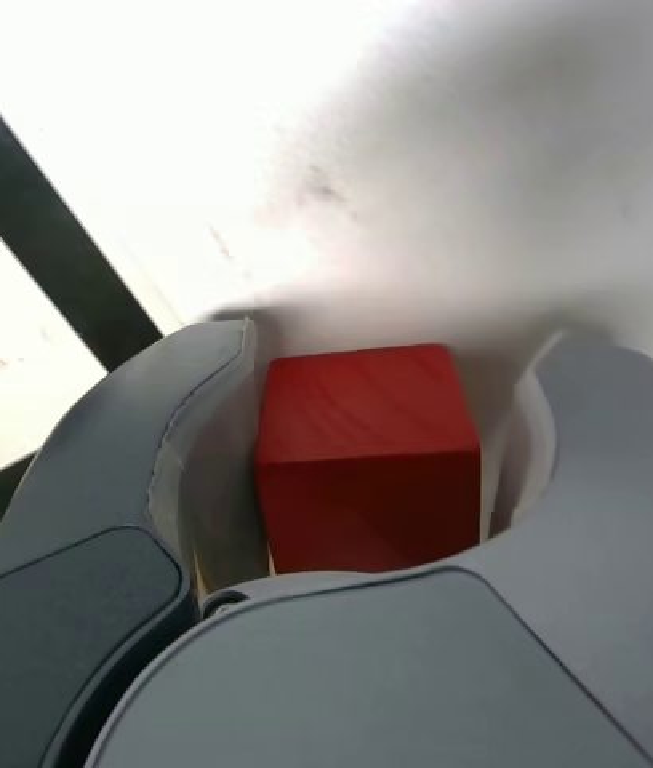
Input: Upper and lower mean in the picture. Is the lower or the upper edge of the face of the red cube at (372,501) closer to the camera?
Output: the upper edge
